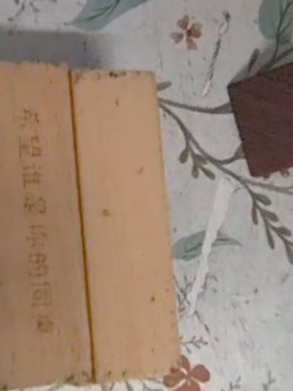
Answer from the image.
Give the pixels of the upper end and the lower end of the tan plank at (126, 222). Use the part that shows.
(116, 67) and (135, 379)
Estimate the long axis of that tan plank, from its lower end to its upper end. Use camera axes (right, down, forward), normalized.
x=-0.07, y=-0.99, z=0.13
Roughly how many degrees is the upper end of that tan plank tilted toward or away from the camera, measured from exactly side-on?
away by 6°
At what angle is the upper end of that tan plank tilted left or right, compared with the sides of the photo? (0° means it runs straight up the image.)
left by 4°
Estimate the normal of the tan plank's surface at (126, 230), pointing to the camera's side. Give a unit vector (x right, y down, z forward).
x=0.43, y=-0.14, z=-0.89
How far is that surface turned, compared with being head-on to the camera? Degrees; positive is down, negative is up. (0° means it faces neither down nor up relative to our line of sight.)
-6
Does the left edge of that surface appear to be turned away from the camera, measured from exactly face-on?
no
